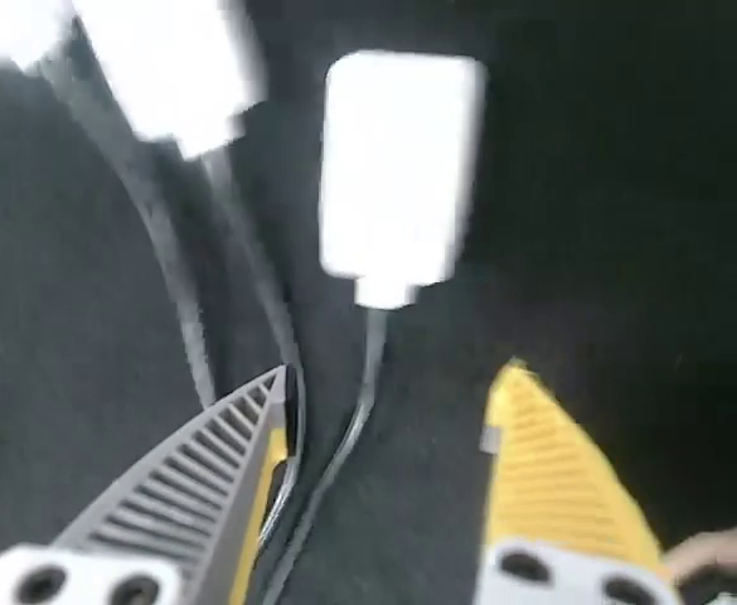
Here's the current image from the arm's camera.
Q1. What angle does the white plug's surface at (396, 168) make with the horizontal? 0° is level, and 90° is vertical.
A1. 4°

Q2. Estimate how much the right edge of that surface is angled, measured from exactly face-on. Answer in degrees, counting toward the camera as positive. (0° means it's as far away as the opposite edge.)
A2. 5

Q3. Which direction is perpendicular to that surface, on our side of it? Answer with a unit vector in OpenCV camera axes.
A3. [-0.14, 0.26, -0.96]

